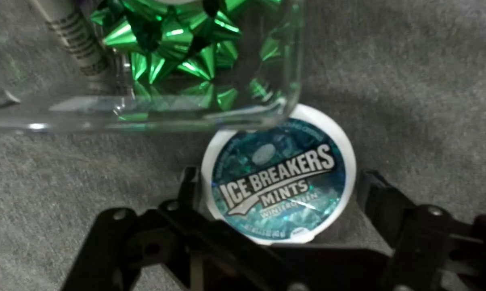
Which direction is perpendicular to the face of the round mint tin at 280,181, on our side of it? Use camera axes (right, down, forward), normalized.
[-0.01, 0.24, -0.97]

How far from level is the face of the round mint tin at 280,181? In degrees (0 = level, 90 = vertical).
5 degrees

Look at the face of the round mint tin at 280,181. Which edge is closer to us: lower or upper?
the upper edge

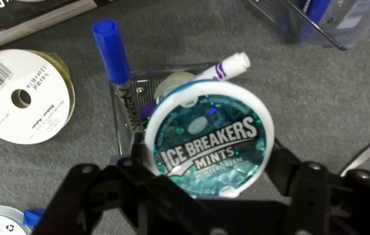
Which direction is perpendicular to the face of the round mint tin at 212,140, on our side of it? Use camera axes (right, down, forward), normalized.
[0.07, 0.36, -0.93]

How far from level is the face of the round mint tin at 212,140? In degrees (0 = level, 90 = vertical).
9 degrees

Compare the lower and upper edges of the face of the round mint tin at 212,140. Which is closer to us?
the upper edge

